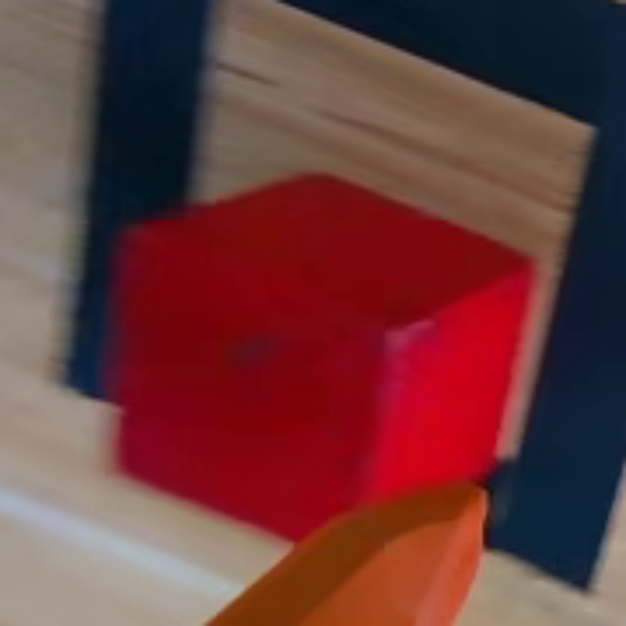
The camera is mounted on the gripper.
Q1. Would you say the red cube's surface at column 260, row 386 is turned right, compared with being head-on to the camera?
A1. No.

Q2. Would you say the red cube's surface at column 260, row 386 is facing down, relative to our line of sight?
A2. Yes.

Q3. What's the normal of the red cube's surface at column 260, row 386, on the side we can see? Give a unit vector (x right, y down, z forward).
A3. x=-0.56, y=0.32, z=-0.76

